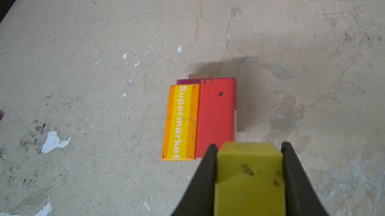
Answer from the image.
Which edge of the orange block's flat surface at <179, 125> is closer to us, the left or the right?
The right edge.
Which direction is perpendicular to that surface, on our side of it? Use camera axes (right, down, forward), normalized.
[-0.34, -0.13, -0.93]
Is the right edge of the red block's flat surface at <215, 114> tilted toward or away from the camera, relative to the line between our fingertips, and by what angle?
Toward the camera by 5°.
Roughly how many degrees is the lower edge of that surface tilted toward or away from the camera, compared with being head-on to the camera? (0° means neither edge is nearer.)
Toward the camera by 5°.
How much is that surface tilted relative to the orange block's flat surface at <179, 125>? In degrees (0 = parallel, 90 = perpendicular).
0°.
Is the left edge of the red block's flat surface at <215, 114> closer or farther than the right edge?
Farther.
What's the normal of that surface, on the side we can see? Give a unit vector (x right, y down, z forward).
[-0.34, -0.13, -0.93]
